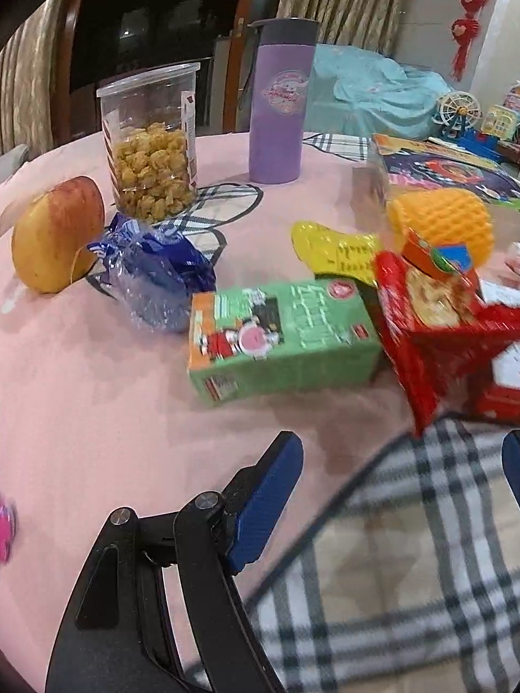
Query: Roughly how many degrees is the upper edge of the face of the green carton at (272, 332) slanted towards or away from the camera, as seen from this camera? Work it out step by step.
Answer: Normal (right, down, forward): [-0.09, -0.63, -0.77]
Result: 42° away
